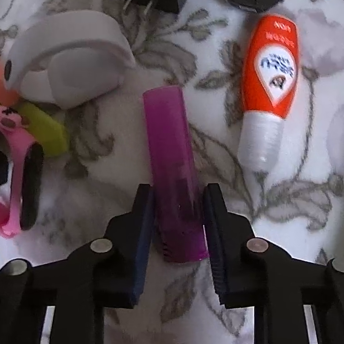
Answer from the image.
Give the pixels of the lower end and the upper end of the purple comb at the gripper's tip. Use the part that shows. [186, 262] and [162, 87]
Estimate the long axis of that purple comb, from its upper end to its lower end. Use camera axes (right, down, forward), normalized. [0.13, 0.99, -0.09]
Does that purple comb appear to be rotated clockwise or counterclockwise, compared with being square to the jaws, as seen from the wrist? counterclockwise
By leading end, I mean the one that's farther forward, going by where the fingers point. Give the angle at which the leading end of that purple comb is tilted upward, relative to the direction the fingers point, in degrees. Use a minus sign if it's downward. 59
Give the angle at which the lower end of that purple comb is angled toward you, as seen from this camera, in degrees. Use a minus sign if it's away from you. 5
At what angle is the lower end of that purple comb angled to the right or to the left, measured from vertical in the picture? to the right by 8 deg
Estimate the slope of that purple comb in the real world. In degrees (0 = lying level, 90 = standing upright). 1 deg
